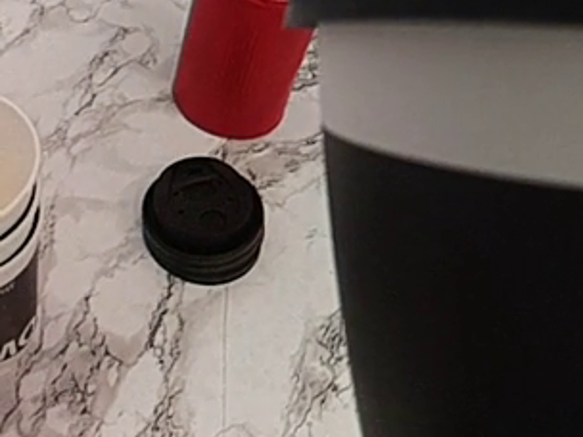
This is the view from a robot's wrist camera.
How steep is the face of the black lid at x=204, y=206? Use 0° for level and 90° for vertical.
7 degrees.
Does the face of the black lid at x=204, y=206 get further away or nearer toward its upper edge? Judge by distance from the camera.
Further away.
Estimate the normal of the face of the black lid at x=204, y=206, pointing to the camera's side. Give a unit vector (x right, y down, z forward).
[0.14, -0.56, -0.82]
